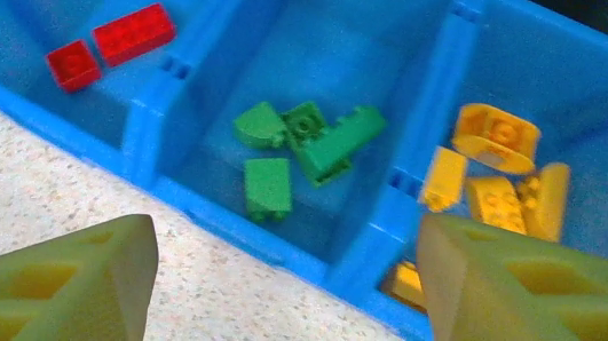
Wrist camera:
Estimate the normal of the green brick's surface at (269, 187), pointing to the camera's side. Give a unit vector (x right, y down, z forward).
[0.13, -0.26, -0.96]
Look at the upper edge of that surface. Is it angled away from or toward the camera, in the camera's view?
Away.
